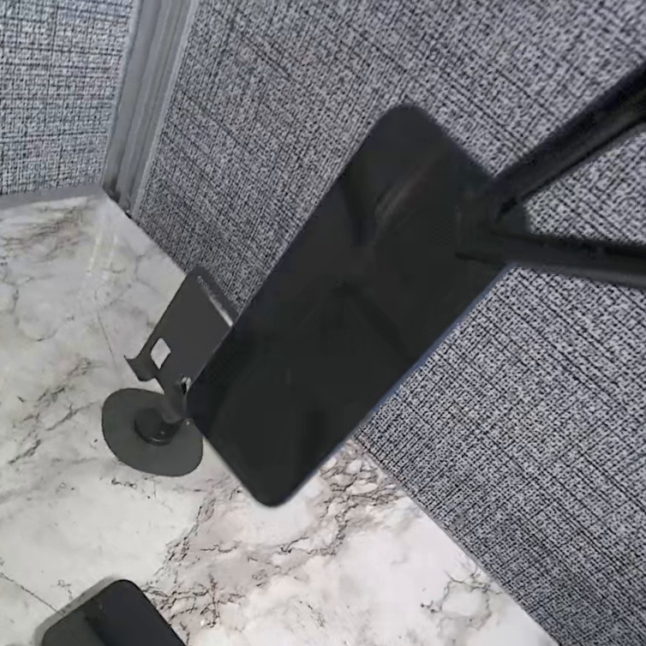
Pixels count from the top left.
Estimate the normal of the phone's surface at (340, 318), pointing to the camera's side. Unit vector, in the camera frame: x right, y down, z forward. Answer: x=-0.35, y=0.00, z=-0.94
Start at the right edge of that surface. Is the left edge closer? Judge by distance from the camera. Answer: no
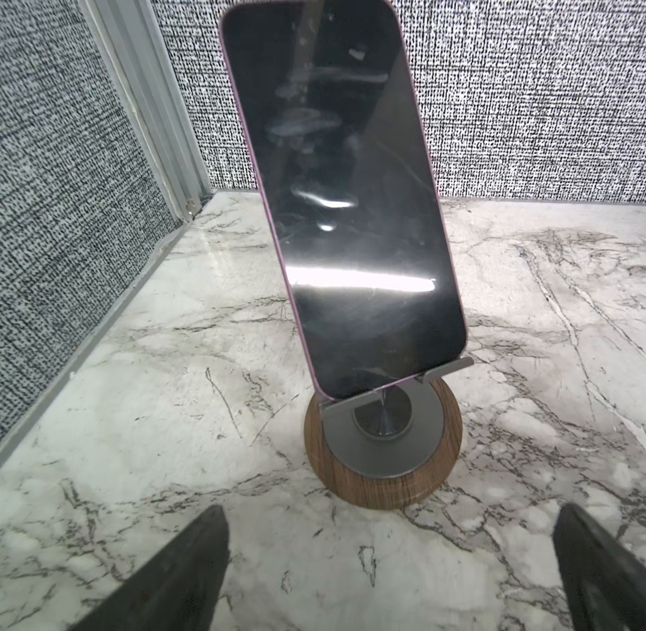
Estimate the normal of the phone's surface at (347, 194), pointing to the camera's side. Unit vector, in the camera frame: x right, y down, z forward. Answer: x=0.09, y=0.02, z=-1.00
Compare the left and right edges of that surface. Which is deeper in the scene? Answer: the right edge
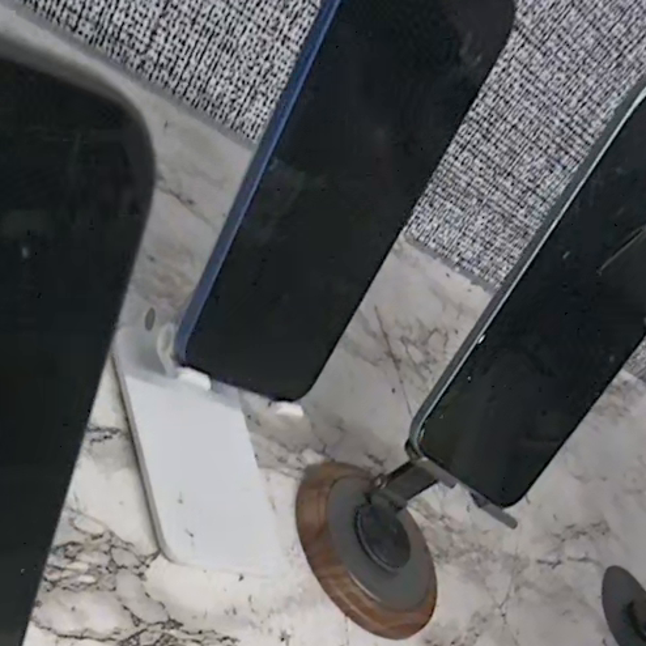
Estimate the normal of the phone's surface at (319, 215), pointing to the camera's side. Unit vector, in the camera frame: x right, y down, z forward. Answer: x=0.47, y=0.50, z=-0.73
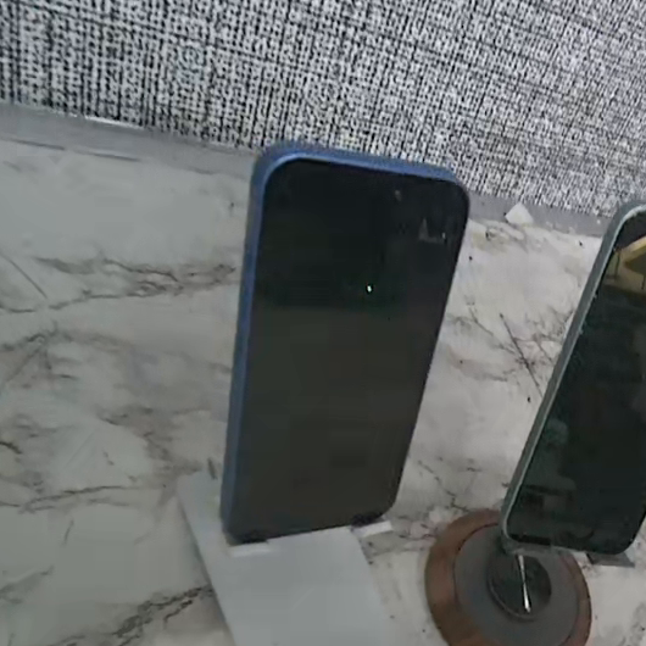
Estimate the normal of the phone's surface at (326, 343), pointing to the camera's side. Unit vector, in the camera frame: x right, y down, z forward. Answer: x=0.37, y=0.53, z=-0.76
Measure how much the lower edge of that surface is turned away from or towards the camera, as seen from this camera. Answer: 36 degrees away from the camera
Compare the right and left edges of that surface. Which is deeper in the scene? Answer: the right edge
